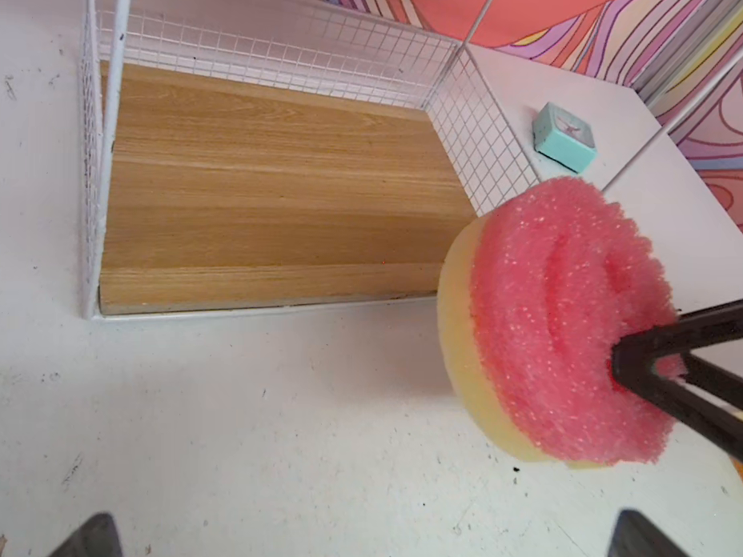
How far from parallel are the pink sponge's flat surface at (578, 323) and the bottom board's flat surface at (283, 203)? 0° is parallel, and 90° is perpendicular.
21°.
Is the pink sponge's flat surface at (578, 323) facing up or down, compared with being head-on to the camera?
Up.
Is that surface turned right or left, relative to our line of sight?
Right.
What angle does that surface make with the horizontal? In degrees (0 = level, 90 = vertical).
20°.
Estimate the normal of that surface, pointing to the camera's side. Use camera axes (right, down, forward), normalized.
(0.47, -0.23, -0.85)
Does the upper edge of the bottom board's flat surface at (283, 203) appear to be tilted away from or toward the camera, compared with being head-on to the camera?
Away.
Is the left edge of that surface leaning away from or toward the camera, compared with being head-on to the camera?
Toward.
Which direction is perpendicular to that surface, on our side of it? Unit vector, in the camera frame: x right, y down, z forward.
(0.41, -0.55, -0.72)
